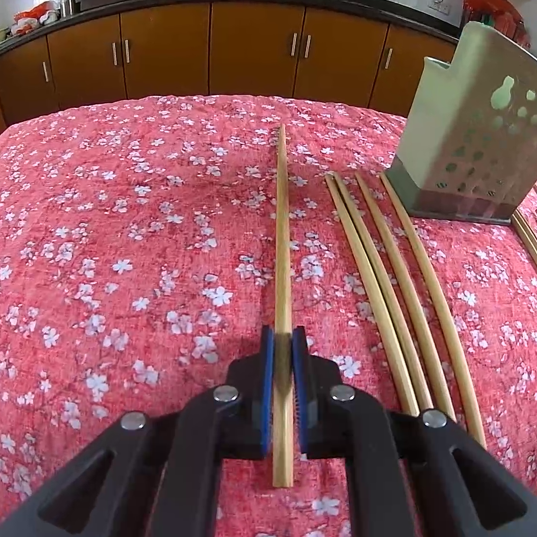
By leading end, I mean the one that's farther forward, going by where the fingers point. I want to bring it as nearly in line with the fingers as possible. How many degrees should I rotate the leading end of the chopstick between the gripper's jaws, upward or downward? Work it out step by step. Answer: Ends: upper [282, 124]; lower [283, 487]
Axis, lower to upper (right, down, forward): x=0.03, y=-0.79, z=0.61
Fingers: x=0.03, y=-0.28, z=0.96
Result: turn it down by 36 deg
